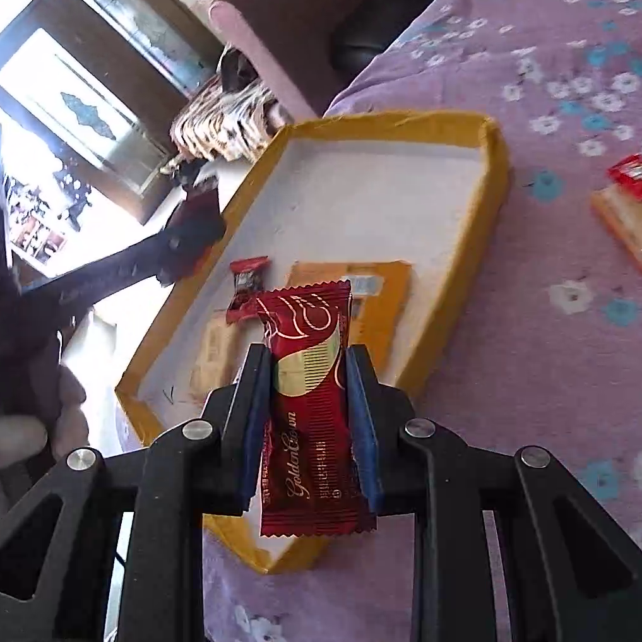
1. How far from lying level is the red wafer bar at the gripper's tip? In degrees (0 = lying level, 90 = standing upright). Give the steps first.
Ends: lower (306, 536); upper (310, 282)
Axis, upper to lower (right, down, forward): (0.00, 0.91, -0.41)
Up: (-0.52, -0.41, -0.75)
Result: 4 degrees
